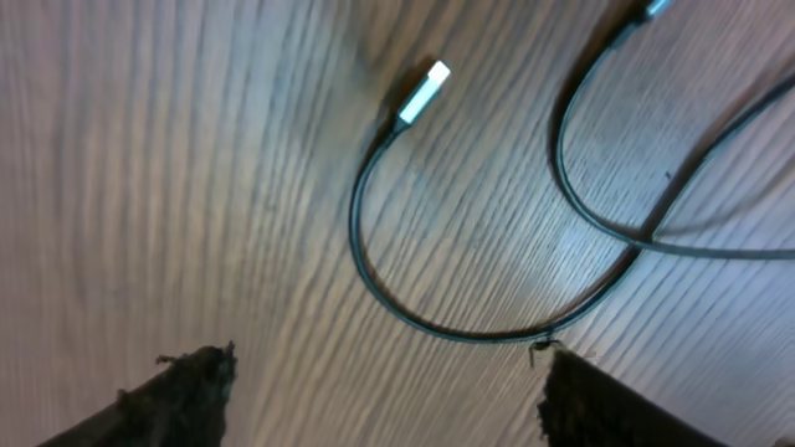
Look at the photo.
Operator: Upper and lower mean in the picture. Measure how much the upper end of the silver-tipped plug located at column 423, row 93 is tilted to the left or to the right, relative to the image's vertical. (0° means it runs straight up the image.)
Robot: 38 degrees right
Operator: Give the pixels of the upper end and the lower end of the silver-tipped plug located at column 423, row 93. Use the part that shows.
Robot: column 445, row 65 and column 403, row 120
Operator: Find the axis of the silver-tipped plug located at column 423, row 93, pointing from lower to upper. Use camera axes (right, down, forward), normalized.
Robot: x=0.61, y=-0.71, z=-0.34
